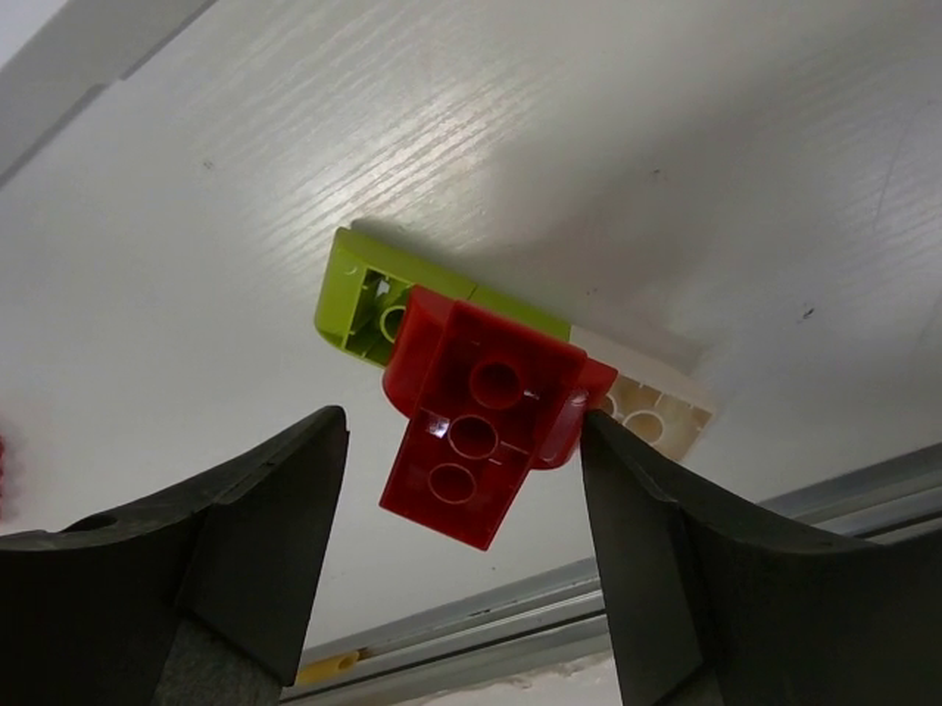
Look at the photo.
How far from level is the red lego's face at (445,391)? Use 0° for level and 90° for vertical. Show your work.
Normal (right, down, forward): (-0.13, 0.37, -0.92)
Up: (-0.20, 0.42, -0.89)
Result: 6 deg

